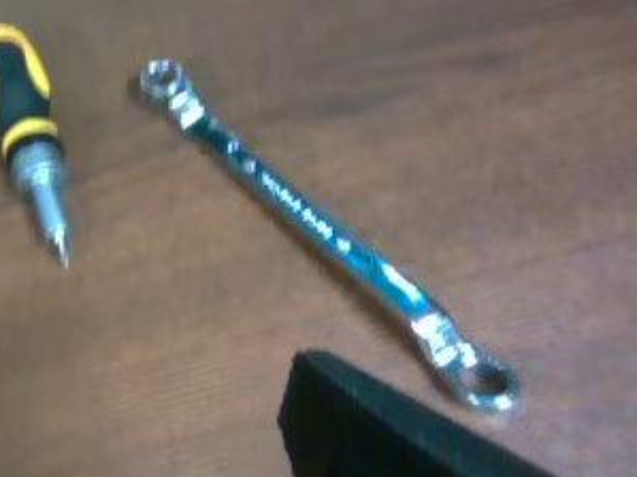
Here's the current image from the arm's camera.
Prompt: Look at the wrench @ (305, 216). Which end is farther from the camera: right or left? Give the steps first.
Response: Ends: left (140, 72); right (517, 403)
Axis, right to left (right, down, forward): x=-0.66, y=-0.65, z=0.37
Result: Left.

